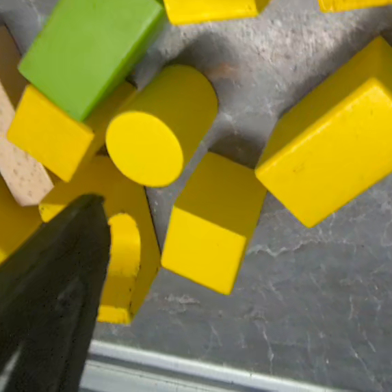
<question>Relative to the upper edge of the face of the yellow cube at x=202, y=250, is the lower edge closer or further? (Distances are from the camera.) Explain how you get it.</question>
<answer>Normal (right, down, forward): [-0.39, 0.62, -0.68]
Result: Further</answer>
